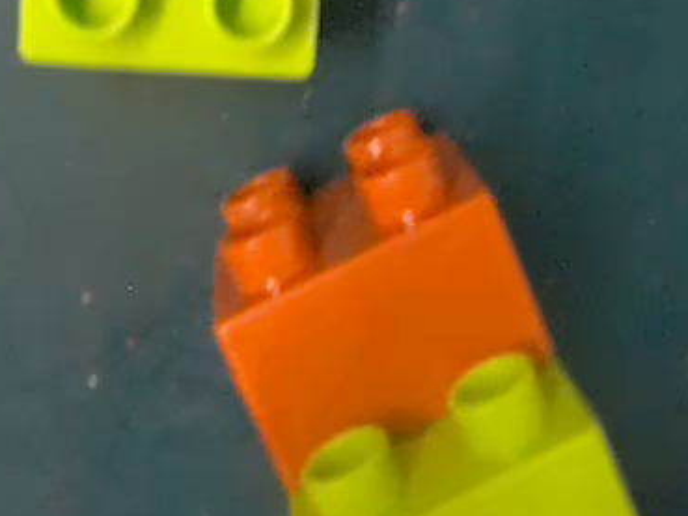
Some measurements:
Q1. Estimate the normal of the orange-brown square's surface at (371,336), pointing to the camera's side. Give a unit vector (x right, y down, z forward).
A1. (0.08, 0.31, -0.95)

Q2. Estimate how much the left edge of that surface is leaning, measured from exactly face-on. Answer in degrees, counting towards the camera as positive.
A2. 6

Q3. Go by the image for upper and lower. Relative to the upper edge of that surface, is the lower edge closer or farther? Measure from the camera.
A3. farther

